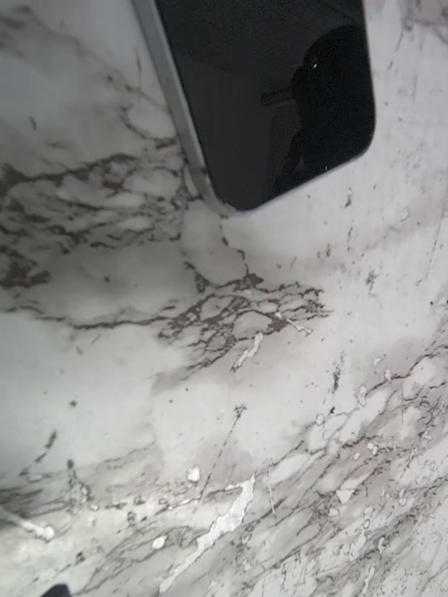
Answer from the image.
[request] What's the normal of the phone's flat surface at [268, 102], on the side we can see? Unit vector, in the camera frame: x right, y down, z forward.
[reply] (0.53, 0.12, -0.84)
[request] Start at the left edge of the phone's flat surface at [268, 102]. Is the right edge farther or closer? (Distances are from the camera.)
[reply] Farther.
